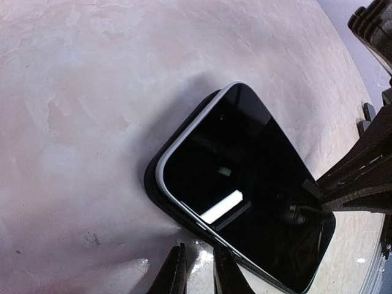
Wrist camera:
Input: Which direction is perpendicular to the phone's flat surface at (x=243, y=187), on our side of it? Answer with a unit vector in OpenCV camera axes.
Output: x=0.49, y=-0.17, z=-0.85
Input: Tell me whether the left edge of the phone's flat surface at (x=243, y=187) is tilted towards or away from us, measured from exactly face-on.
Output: Towards
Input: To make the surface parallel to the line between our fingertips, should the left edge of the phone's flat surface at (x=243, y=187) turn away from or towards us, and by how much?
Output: Turn it away from us by 30°
